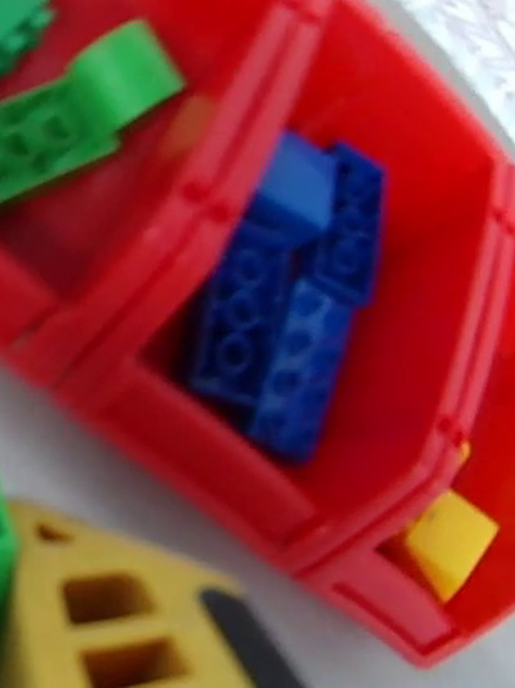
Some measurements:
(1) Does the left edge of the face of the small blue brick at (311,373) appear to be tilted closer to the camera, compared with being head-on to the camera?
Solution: Yes.
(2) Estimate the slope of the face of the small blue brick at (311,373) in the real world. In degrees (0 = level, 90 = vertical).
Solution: 2 deg.
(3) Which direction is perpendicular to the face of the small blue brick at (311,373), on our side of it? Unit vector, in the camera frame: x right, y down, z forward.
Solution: (0.52, -0.14, -0.84)
